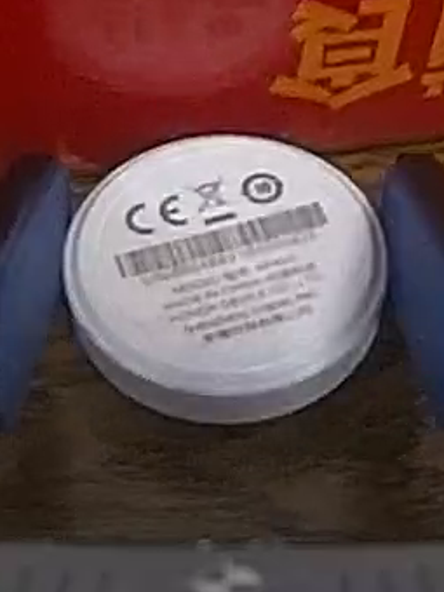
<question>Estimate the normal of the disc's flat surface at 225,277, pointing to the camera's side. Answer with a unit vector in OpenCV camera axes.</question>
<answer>x=-0.07, y=-0.43, z=-0.90</answer>
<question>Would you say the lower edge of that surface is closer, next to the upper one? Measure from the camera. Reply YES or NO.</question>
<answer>YES</answer>
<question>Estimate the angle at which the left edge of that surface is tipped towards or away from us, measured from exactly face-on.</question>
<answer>4 deg away.</answer>
